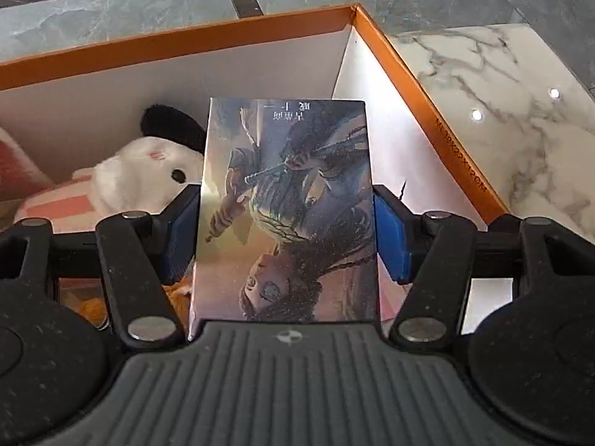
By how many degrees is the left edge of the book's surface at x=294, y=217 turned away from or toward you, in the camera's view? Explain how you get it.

Normal (right, down, forward): [0.03, -0.33, -0.94]
Result: 1 deg toward

